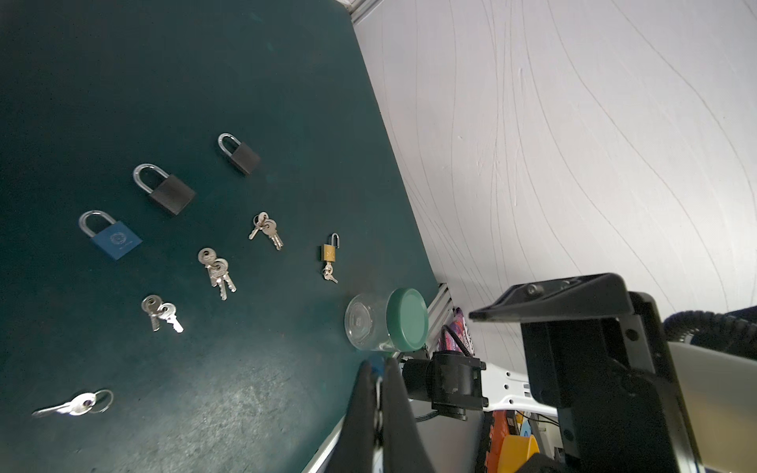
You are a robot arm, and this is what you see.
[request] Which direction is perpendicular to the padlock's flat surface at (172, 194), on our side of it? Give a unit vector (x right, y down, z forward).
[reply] x=0.78, y=-0.20, z=-0.59
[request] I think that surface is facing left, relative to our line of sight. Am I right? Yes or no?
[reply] No
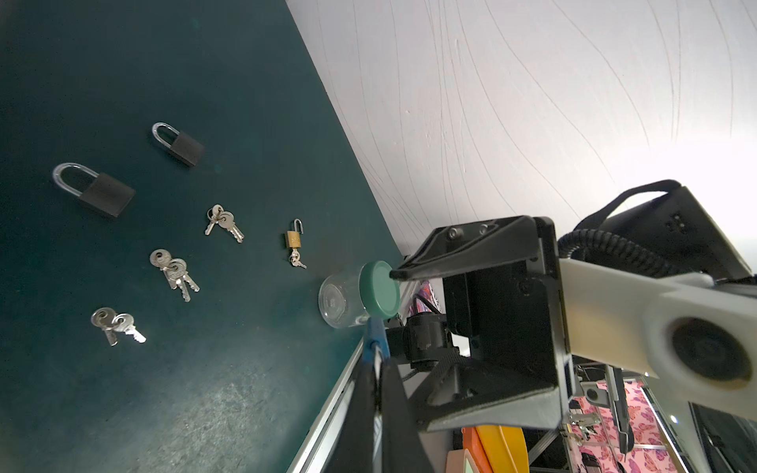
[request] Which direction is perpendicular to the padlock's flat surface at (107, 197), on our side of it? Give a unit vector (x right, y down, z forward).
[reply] x=0.83, y=-0.27, z=-0.49
